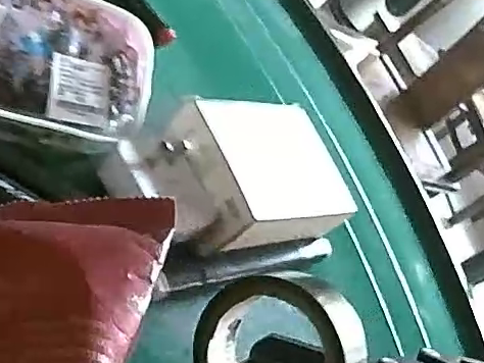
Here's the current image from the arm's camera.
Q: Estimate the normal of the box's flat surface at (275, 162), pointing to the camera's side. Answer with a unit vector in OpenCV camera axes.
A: x=0.65, y=-0.51, z=-0.56
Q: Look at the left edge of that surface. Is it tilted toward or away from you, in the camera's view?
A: Toward me
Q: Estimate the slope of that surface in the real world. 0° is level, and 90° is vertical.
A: 2 deg
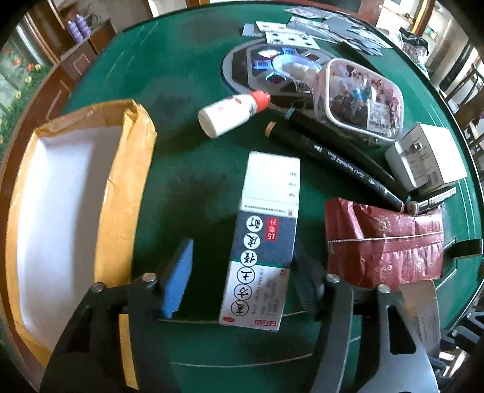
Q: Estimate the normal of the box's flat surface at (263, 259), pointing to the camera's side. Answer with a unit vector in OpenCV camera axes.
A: x=-0.05, y=-0.32, z=-0.95
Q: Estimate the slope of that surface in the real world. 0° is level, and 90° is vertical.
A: 2 deg
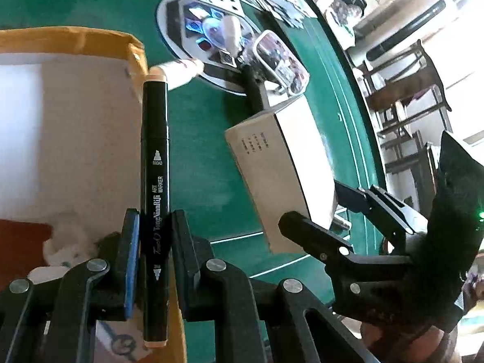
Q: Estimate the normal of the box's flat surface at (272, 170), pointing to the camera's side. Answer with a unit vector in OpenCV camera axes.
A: x=-0.48, y=0.41, z=-0.77
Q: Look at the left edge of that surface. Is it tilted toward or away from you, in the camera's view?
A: Away from me
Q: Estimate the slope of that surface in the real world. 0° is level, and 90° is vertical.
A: 77 deg
